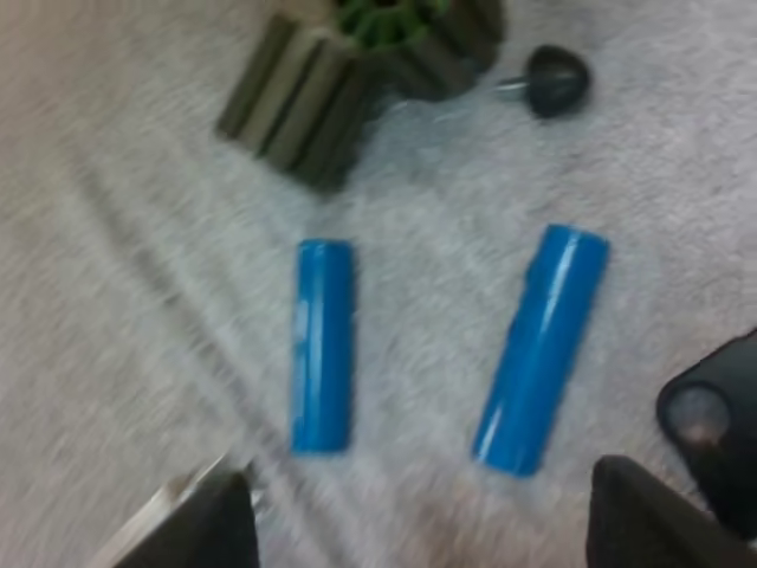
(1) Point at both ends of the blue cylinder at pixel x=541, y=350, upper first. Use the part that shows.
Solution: x=579, y=229 and x=503, y=471
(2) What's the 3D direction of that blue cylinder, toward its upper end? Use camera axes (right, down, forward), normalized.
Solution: [0.30, -0.96, 0.00]
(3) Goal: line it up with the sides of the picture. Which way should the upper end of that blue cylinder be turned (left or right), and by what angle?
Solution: Turn it 17° left
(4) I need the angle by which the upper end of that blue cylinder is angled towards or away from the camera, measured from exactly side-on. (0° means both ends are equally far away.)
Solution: 1° towards the camera
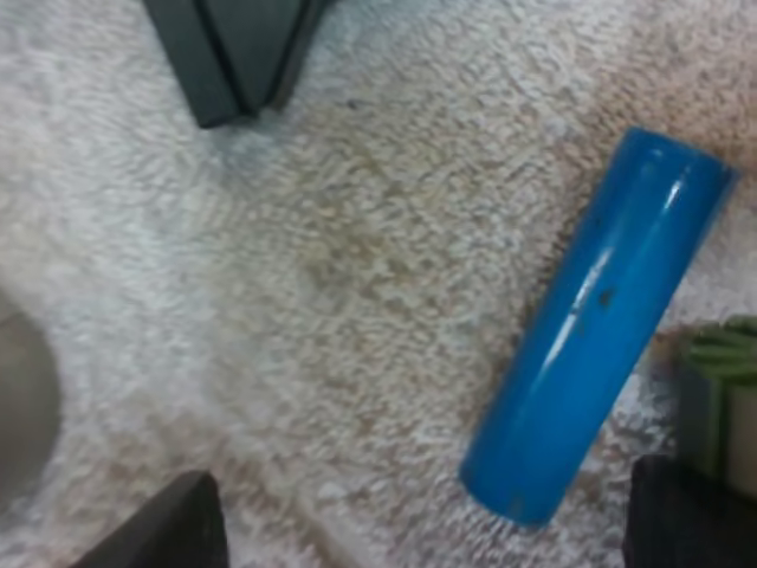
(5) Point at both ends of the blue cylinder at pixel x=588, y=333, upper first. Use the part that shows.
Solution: x=686, y=144 and x=496, y=513
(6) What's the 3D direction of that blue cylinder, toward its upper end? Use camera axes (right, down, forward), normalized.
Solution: [0.38, -0.89, -0.23]
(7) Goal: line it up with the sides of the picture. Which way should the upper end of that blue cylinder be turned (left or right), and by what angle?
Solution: Turn it 27° left
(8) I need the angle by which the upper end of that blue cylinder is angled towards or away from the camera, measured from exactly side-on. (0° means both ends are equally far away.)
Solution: 11° towards the camera
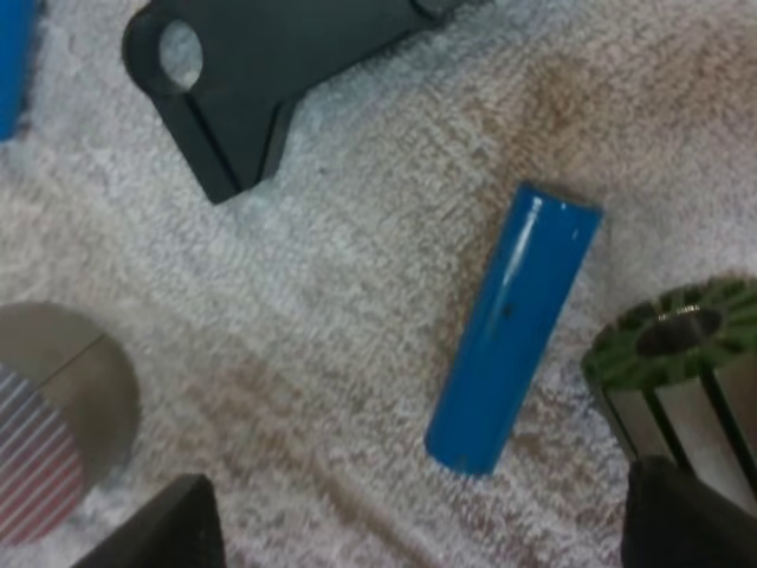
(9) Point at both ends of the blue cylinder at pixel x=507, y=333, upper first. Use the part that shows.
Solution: x=561, y=195 and x=454, y=470
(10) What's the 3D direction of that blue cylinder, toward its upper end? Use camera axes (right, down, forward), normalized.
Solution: [0.28, -0.90, -0.33]
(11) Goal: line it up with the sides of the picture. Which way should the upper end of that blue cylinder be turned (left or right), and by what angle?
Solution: Turn it 21° left
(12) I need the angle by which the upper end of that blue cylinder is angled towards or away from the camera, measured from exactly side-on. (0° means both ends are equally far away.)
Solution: 20° towards the camera
